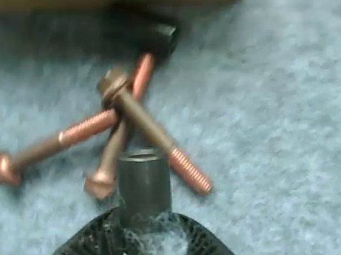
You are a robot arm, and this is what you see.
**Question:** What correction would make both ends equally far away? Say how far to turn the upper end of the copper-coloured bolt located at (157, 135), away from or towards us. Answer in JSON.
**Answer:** {"turn": "away", "degrees": 5}

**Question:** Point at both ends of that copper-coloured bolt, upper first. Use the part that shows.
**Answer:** (103, 77) and (208, 192)

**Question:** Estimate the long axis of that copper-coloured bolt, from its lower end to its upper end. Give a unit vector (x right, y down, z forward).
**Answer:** [-0.67, -0.74, -0.09]

